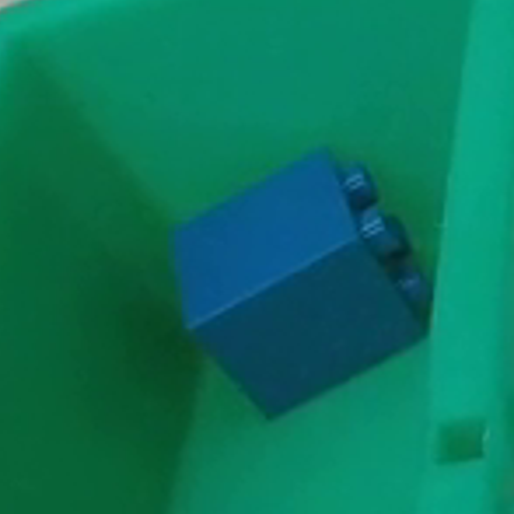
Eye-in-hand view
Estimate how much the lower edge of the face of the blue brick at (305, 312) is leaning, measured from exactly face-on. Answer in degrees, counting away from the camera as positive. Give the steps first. Normal (right, down, forward): x=0.13, y=0.59, z=-0.79
Result: 39
